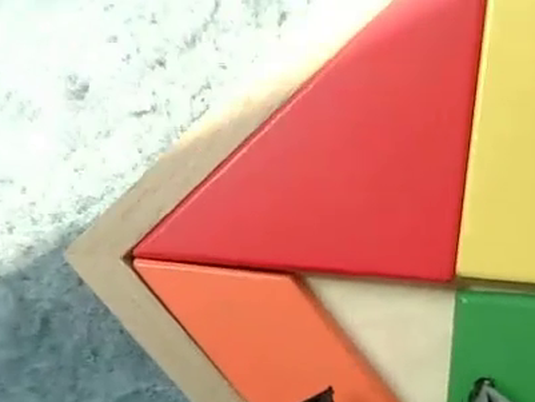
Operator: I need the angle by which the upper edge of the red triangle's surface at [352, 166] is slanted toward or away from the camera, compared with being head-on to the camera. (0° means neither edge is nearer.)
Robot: Away by 5 degrees
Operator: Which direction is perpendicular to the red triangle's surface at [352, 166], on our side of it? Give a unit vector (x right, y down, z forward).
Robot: [-0.25, -0.03, -0.97]
